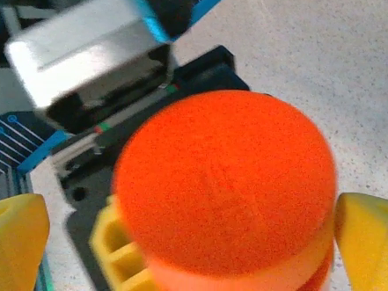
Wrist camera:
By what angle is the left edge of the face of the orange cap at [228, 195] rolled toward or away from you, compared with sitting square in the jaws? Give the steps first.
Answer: Normal (right, down, forward): [-0.14, -0.55, -0.82]
Line between the fingertips: [1.00, -0.01, 0.01]
Result: 8 degrees away
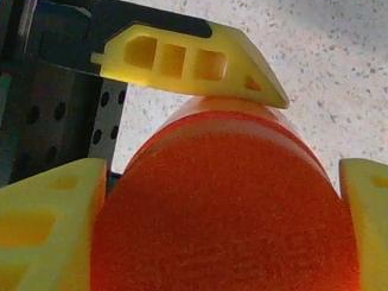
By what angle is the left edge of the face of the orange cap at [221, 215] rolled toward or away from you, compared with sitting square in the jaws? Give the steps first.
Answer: Normal (right, down, forward): [-0.06, 0.11, -0.99]
Line between the fingertips: [1.00, 0.00, -0.07]
Result: 1 degree toward
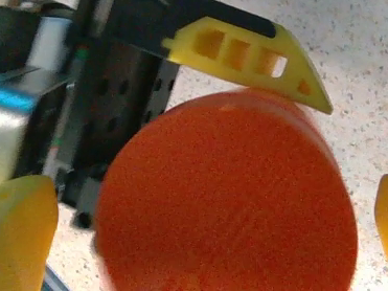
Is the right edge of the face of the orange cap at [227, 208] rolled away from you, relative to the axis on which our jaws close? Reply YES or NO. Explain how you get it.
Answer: Normal (right, down, forward): [-0.20, 0.16, -0.97]
Line between the fingertips: [1.00, 0.00, -0.05]
Result: NO
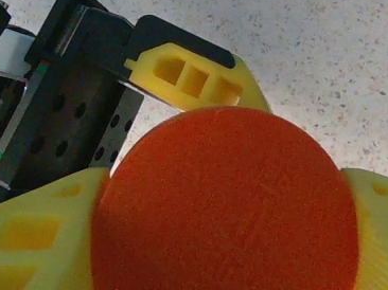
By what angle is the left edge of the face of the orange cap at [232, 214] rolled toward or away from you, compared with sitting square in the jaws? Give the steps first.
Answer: Normal (right, down, forward): [0.00, -0.15, -0.99]
Line between the fingertips: [1.00, 0.00, -0.08]
Result: 5 degrees toward
